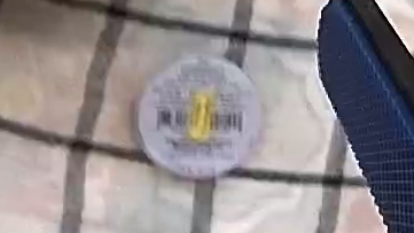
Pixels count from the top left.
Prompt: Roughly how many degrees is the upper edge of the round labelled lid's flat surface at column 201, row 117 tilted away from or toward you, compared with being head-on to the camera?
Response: 0°

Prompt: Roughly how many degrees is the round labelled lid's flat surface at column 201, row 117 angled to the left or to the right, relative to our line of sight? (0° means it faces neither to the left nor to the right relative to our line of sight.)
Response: to the right by 7°

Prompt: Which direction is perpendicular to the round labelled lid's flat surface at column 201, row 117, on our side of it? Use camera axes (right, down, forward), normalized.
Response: x=0.13, y=0.01, z=-0.99

